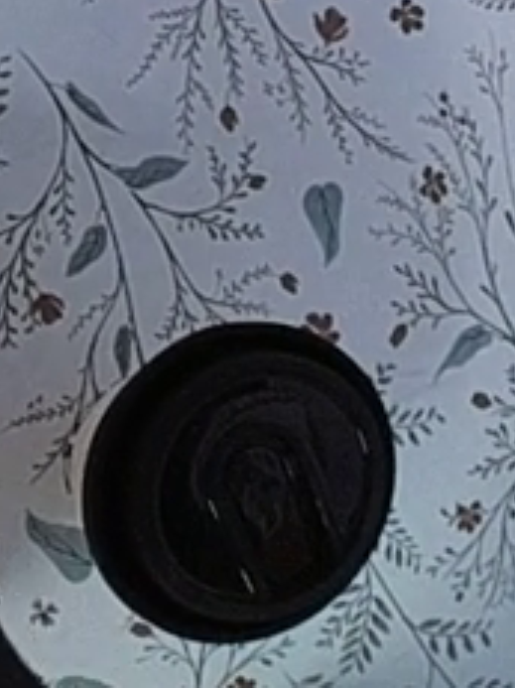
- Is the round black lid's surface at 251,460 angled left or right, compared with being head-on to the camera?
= Right
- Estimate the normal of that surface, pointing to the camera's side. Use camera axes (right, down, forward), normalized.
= x=0.32, y=-0.04, z=-0.95
